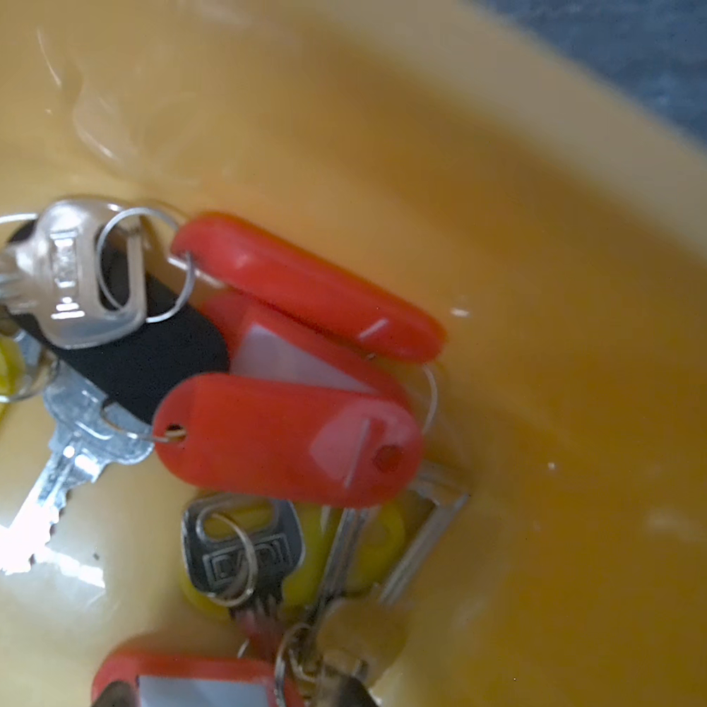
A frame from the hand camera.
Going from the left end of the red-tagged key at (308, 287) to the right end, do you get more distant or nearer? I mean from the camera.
more distant
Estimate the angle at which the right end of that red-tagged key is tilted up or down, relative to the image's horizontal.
down by 27 degrees
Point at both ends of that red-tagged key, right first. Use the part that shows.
(438, 354) and (179, 220)
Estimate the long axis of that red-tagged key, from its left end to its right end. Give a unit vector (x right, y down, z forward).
x=0.86, y=0.43, z=0.27
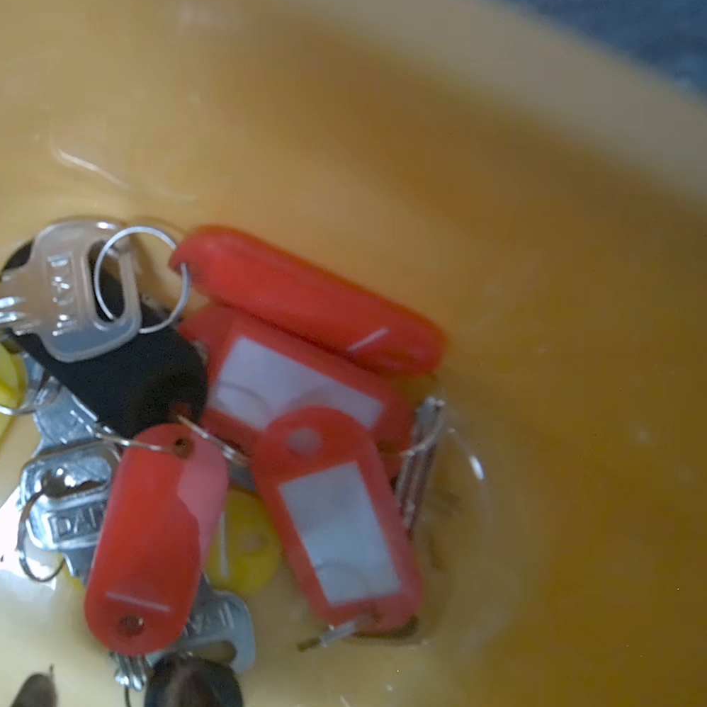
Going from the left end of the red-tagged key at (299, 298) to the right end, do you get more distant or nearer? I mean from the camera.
more distant
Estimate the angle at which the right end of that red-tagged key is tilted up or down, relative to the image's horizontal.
down by 25 degrees
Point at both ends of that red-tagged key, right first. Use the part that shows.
(439, 362) and (177, 242)
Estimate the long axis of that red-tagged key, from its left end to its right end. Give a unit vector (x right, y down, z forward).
x=0.84, y=0.42, z=0.35
